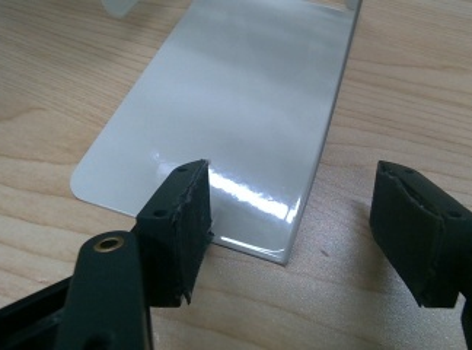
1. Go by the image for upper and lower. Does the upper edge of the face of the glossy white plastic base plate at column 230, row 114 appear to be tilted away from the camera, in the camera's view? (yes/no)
yes
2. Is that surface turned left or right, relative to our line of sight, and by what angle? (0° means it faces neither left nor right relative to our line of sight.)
left by 8 deg
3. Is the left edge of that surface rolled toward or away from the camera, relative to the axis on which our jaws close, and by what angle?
away from the camera by 1 deg
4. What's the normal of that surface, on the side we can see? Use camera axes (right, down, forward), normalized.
(-0.10, -0.48, -0.87)
